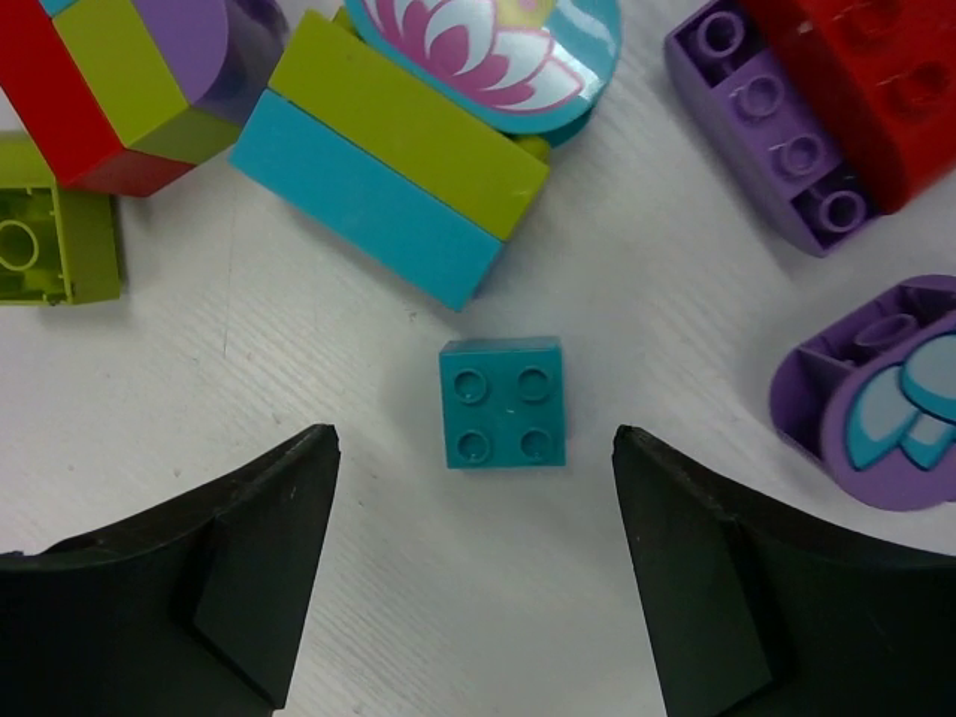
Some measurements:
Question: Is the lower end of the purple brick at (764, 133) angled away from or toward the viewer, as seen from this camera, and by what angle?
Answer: Away by 4 deg.

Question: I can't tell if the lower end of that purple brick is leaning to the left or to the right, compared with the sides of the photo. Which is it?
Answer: Right.

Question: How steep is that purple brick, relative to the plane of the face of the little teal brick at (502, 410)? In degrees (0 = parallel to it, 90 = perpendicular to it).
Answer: 3 deg.

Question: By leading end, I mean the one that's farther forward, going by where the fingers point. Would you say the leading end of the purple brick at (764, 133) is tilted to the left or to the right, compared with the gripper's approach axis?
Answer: Left.

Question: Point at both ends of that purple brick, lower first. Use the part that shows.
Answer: (842, 244) and (686, 20)

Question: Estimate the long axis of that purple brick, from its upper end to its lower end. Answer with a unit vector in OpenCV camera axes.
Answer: (0.61, 0.79, 0.09)

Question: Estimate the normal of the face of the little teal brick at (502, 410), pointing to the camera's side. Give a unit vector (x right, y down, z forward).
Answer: (-0.06, 0.21, -0.98)

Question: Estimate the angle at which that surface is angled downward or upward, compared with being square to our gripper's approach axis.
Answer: Up by 37 deg.

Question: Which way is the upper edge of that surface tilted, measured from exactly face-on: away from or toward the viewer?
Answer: Toward.

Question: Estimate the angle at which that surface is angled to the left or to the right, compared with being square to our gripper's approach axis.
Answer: Left by 4 deg.

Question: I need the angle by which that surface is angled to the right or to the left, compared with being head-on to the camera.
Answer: Left by 1 deg.

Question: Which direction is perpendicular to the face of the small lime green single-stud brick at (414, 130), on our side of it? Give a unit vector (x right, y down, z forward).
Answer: (-0.07, 0.19, -0.98)

